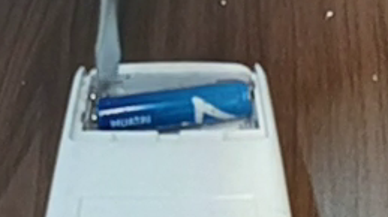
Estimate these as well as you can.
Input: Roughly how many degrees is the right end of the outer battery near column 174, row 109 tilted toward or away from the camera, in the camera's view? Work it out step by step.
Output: Ends: right column 252, row 100; left column 96, row 116
Axis, left to right (right, down, forward): x=0.99, y=-0.10, z=0.13
Result: 5° away from the camera
